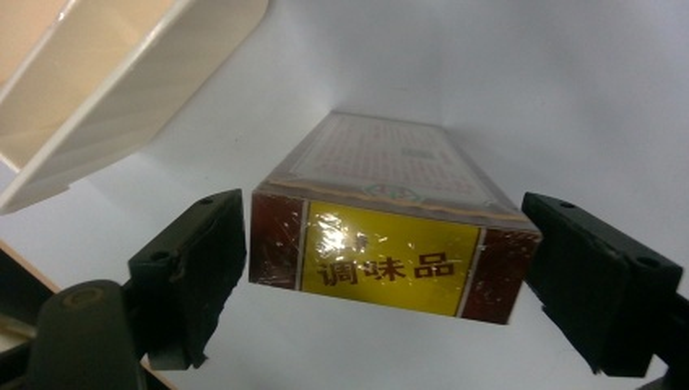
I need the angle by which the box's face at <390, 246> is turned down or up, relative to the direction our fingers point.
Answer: 0°
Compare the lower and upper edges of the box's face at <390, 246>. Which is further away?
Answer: The lower edge
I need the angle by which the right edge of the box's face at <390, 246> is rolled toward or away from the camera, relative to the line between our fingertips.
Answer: Toward the camera by 5°
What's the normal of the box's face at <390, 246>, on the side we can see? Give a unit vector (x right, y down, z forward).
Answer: x=-0.08, y=0.31, z=-0.95
